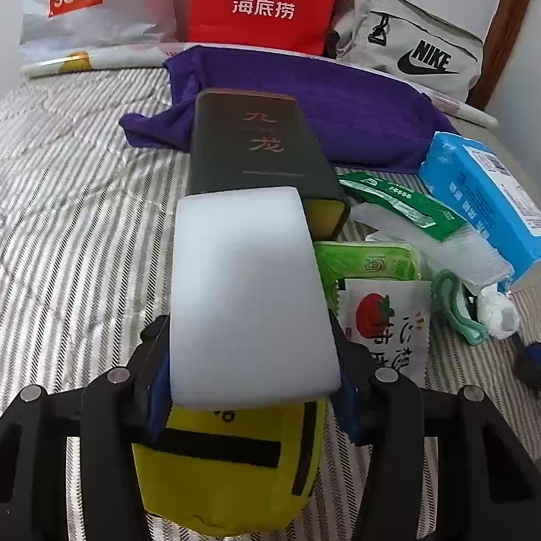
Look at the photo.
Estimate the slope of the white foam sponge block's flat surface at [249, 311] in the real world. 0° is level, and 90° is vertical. 12°
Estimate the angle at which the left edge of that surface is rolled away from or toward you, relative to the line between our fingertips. 4° away
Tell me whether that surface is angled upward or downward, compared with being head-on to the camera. up
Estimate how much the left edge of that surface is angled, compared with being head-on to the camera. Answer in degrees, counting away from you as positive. 4
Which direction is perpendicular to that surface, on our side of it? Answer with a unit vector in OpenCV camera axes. (-0.01, -0.51, -0.86)
